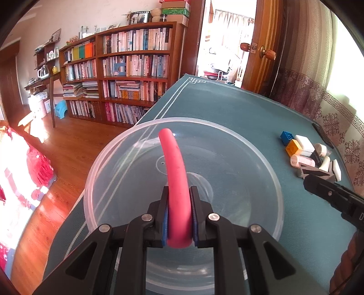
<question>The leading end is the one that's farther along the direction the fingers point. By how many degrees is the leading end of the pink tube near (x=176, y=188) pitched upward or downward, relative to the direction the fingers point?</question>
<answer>upward by 35°</answer>
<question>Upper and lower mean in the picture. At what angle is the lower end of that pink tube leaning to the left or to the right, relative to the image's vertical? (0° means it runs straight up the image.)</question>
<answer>to the right by 7°</answer>
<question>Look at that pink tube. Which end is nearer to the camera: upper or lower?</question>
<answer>the lower end</answer>
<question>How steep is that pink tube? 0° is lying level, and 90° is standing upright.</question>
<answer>3°</answer>
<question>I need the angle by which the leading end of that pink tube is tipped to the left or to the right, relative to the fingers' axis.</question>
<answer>to the left by 8°</answer>
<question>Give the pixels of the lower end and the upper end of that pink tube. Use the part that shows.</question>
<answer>(x=184, y=247) and (x=170, y=127)</answer>
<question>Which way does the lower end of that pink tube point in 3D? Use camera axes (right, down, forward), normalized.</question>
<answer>[0.13, 0.73, -0.67]</answer>
